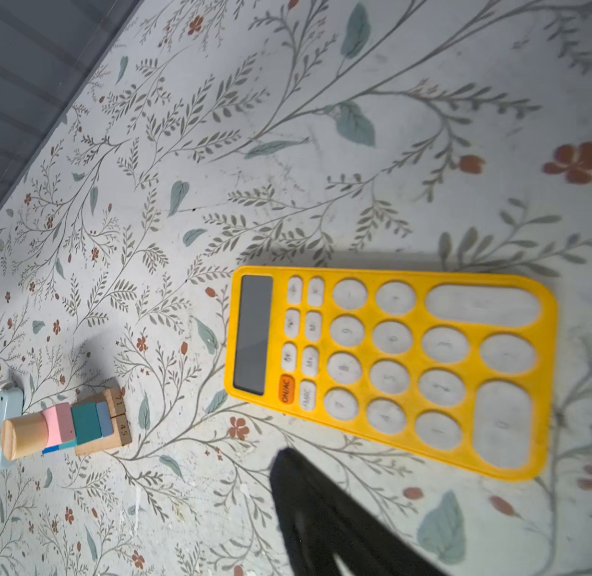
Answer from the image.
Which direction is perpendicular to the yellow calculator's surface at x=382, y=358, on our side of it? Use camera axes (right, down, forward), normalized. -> x=-0.23, y=-0.04, z=-0.97
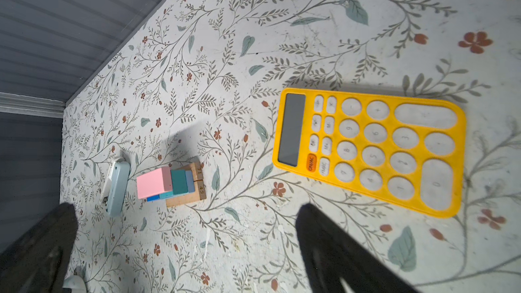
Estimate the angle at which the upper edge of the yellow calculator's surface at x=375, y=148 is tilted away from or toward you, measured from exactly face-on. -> Toward by 1°
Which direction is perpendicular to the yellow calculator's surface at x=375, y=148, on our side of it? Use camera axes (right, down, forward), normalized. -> x=-0.39, y=0.02, z=-0.92
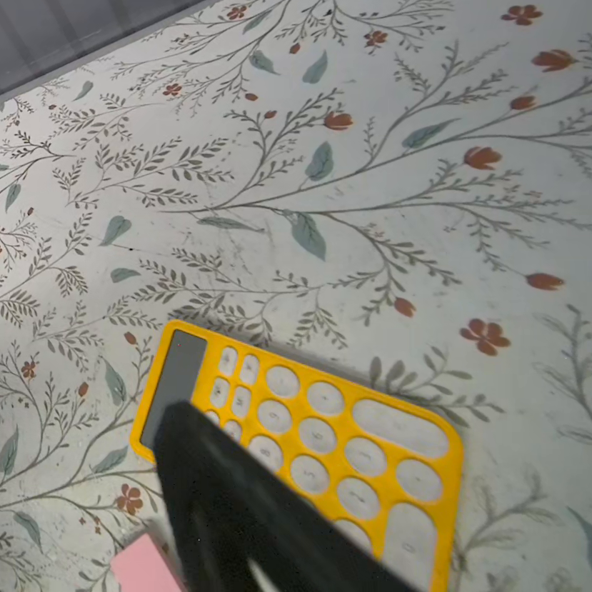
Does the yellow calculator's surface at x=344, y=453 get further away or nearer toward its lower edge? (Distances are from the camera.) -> Nearer
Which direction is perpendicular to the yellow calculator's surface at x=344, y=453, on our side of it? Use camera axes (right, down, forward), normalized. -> x=-0.02, y=-0.36, z=-0.93
